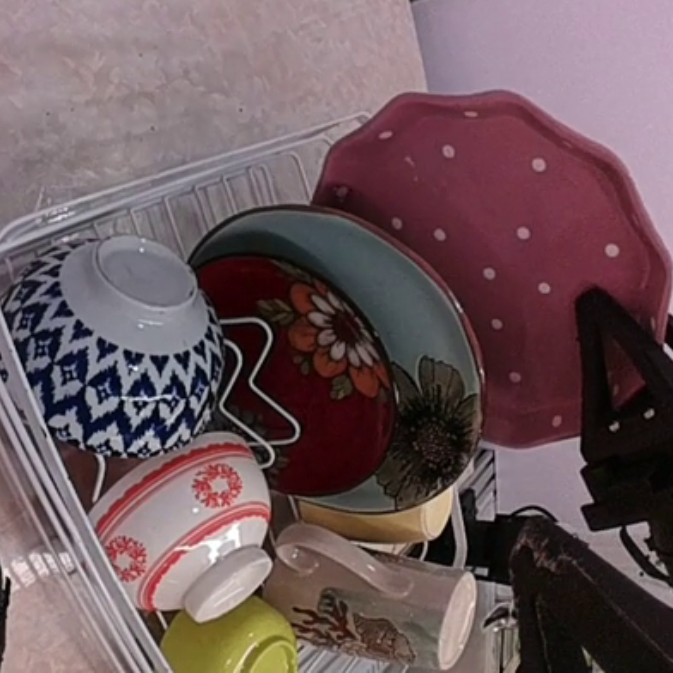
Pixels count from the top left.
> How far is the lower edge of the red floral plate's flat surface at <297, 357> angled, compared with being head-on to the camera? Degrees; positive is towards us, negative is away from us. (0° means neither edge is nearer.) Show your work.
Normal (right, down, forward): (-0.34, 0.30, -0.89)
Result: -21
